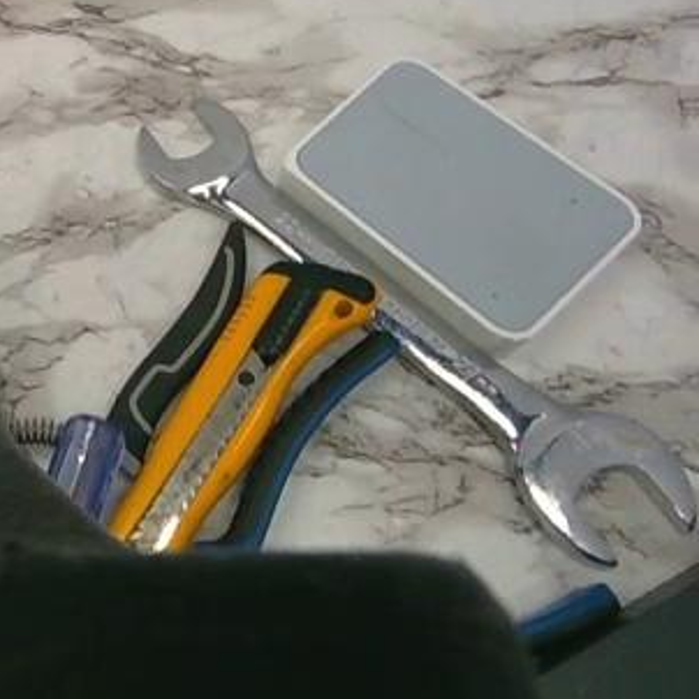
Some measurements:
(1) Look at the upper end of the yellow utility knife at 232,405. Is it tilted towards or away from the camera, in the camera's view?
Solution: away
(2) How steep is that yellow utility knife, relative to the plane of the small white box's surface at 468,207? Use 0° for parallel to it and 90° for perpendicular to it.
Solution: 4°
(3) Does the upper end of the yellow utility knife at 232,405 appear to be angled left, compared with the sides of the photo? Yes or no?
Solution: no
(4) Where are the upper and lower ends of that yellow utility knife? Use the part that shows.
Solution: 333,258 and 133,550
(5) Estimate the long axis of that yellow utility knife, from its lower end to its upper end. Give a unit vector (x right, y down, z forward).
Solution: [0.51, -0.81, 0.28]
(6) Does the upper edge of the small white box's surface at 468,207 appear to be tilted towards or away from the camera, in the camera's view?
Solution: away
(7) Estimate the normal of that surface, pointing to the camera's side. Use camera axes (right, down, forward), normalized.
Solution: [0.18, -0.30, -0.94]
